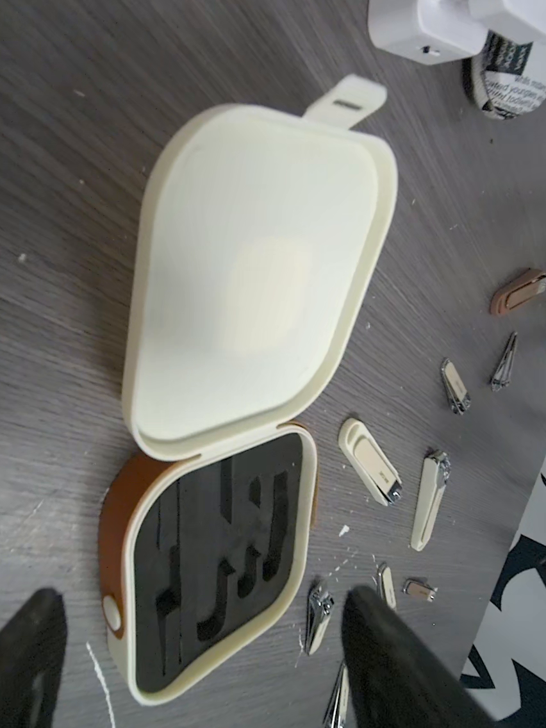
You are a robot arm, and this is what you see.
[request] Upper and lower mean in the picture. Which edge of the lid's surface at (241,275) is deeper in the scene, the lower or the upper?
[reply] lower
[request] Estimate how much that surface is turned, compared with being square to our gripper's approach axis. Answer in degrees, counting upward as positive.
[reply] -5
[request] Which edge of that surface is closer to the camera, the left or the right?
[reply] left
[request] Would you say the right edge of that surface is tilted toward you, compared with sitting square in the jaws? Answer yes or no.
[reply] no
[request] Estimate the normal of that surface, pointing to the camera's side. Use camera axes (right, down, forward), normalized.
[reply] [0.67, 0.43, -0.61]
